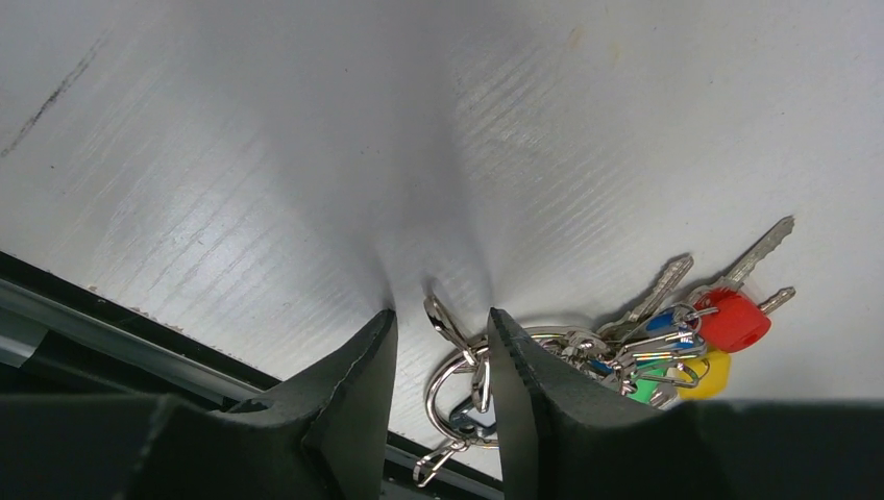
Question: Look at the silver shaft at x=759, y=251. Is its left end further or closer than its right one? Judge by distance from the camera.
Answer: further

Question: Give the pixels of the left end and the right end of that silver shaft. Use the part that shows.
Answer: x=727, y=283 and x=794, y=217

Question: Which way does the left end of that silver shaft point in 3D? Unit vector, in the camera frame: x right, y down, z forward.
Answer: [-0.43, 0.76, 0.49]

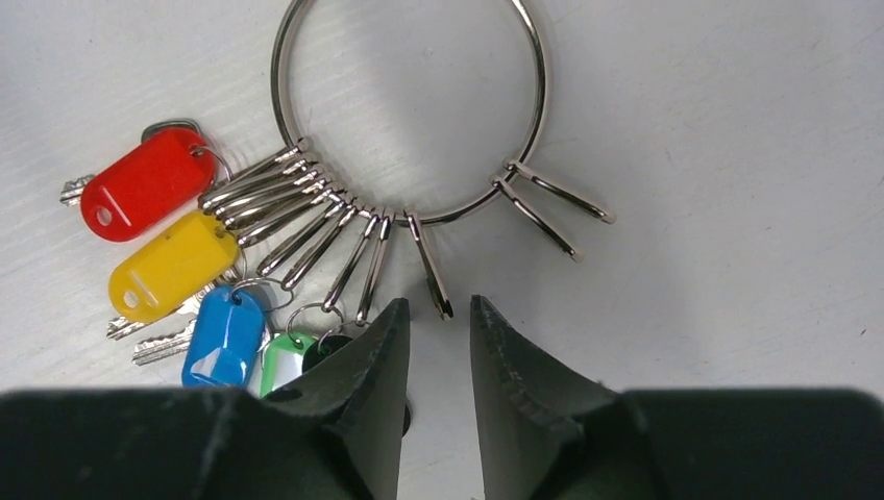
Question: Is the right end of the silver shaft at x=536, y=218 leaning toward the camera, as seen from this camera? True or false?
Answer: false

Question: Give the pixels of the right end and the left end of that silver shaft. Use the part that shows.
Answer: x=581, y=260 and x=492, y=177

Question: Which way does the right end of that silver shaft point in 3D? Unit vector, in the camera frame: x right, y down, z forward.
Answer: [0.74, 0.66, 0.12]

